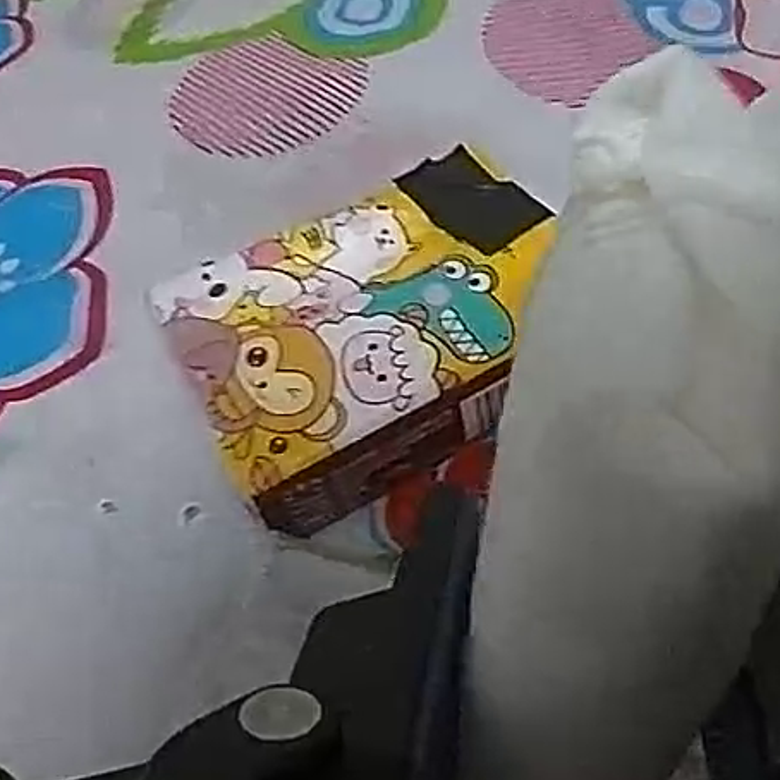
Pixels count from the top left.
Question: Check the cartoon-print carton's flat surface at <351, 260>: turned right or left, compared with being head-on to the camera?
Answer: Left

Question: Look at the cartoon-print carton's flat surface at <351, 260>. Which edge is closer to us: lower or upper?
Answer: Lower

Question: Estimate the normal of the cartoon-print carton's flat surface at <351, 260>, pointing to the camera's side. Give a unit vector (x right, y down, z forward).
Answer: (-0.16, -0.63, -0.76)

